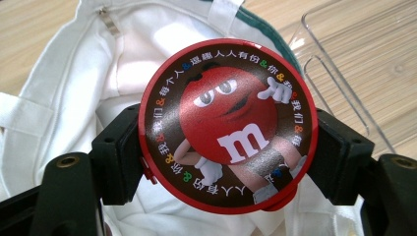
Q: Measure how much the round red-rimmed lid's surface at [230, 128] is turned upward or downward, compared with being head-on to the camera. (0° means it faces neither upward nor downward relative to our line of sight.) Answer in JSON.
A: {"direction": "up", "degrees": 8}
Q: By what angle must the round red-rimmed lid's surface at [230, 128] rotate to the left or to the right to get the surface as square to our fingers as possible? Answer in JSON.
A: {"turn": "none", "degrees": 0}
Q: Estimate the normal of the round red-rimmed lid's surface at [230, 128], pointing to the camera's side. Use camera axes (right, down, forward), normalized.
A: x=0.00, y=-0.19, z=-0.98
